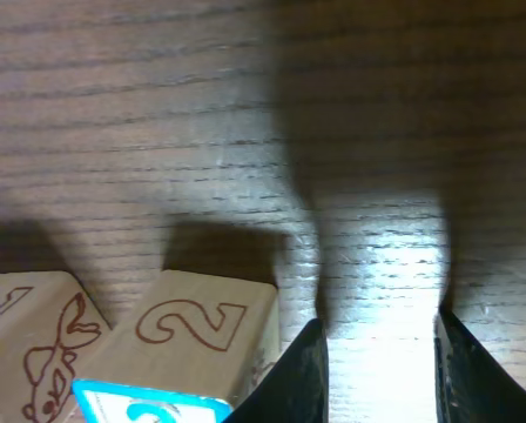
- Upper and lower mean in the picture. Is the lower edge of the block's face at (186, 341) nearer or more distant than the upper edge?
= Nearer.
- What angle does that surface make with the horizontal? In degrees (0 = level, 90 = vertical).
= 85°.
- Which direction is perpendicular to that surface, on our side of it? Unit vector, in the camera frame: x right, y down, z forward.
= x=-0.04, y=-0.80, z=-0.60
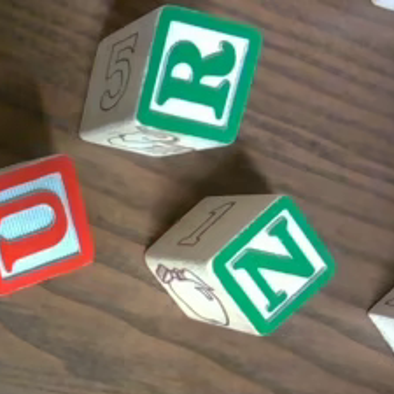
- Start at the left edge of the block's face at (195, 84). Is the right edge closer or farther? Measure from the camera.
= Farther.
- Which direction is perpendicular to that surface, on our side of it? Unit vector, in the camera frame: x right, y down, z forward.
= x=0.57, y=0.00, z=-0.82
